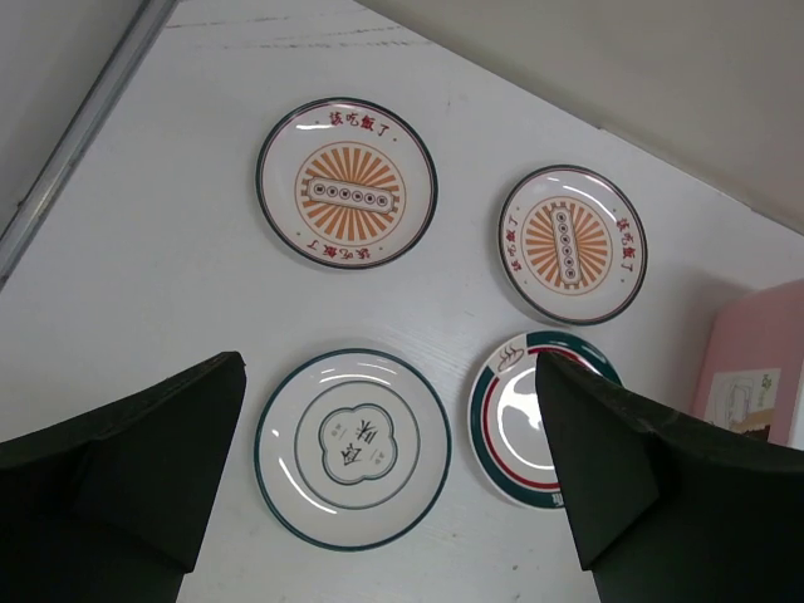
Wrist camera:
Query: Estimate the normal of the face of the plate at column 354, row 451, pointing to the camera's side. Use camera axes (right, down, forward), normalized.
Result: [0.22, -0.16, -0.96]
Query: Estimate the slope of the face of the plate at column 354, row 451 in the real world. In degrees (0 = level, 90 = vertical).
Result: 1 deg
